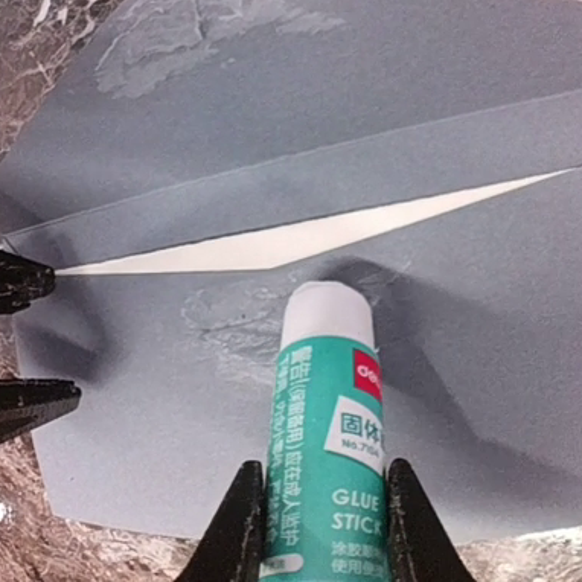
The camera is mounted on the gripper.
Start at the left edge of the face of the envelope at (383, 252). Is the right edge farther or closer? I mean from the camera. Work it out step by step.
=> Normal (right, down, forward): (-0.35, 0.09, -0.93)
Result: closer
